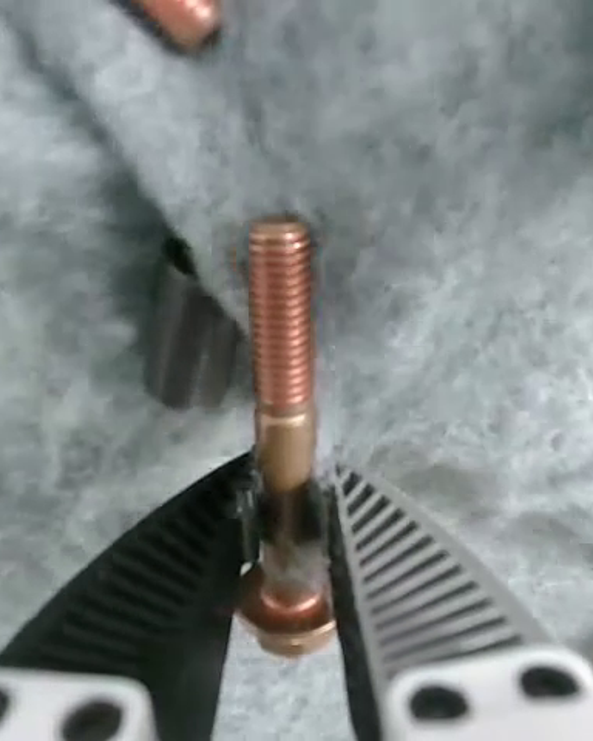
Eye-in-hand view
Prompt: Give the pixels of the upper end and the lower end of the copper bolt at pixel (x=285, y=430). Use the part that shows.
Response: (x=274, y=218) and (x=296, y=655)

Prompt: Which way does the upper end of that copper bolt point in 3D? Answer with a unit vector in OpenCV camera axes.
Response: (-0.05, -0.98, -0.20)

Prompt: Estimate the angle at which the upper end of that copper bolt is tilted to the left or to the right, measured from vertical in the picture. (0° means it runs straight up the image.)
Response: 3 degrees left

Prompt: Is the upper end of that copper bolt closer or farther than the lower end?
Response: closer

